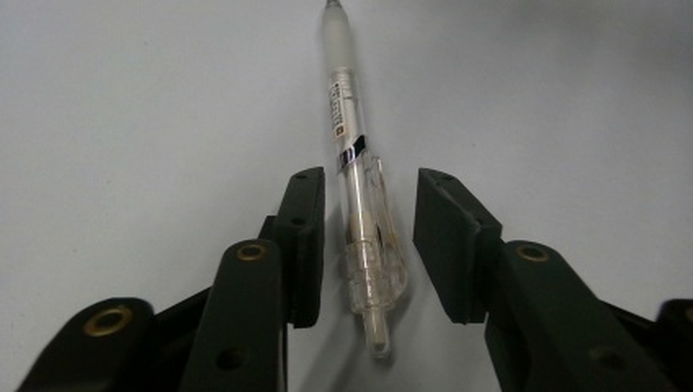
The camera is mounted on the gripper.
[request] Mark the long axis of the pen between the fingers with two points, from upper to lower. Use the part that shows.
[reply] (329, 0) and (389, 355)
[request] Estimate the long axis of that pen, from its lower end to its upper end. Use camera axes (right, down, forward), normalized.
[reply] (-0.13, -0.90, 0.42)
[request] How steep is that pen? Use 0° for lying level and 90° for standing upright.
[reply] 4 degrees
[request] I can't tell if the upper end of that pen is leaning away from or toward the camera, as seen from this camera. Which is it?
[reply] away
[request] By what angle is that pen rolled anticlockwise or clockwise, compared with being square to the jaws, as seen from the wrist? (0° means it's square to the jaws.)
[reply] anticlockwise by 10 degrees
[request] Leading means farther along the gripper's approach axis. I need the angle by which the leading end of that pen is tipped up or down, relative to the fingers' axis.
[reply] up by 47 degrees
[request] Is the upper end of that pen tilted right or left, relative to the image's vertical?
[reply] left
